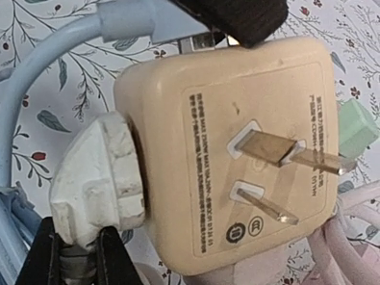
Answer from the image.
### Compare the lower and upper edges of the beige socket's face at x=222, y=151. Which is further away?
The lower edge

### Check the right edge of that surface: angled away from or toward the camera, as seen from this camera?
Away

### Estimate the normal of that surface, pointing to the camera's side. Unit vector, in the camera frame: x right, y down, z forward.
(0.33, 0.20, -0.92)

